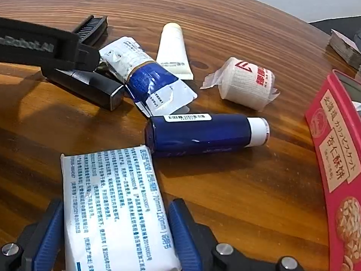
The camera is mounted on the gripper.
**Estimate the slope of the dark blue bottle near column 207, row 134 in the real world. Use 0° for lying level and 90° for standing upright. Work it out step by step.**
Ends: right column 269, row 129; left column 145, row 138
Axis, left to right (right, down, forward): (0.94, -0.07, 0.32)
Up: (0.21, -0.65, -0.73)
Result: 1 degree

